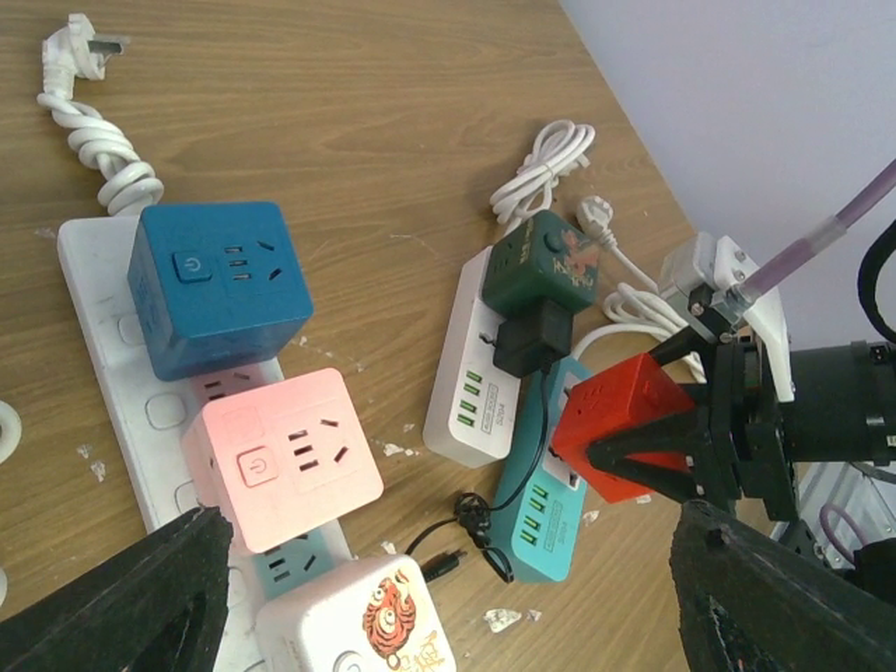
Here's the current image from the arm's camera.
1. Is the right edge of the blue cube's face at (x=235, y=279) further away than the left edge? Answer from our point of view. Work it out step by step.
Normal (right, down, forward): (0.54, -0.34, -0.77)
Result: yes
